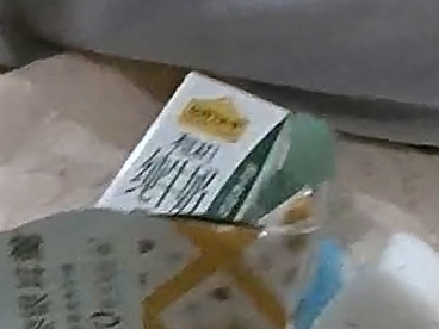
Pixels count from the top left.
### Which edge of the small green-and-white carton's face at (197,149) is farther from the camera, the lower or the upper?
upper

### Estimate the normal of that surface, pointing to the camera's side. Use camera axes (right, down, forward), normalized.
(0.02, -0.58, -0.81)

